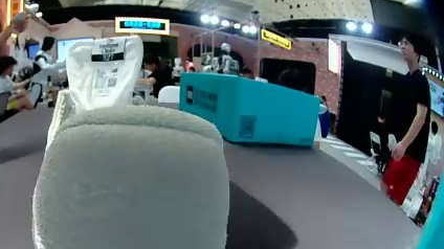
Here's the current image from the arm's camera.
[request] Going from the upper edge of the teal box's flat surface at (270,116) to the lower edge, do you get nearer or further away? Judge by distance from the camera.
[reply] further away
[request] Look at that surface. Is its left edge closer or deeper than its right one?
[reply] closer
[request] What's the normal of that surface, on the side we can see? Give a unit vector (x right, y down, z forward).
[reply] [0.47, 0.24, -0.85]
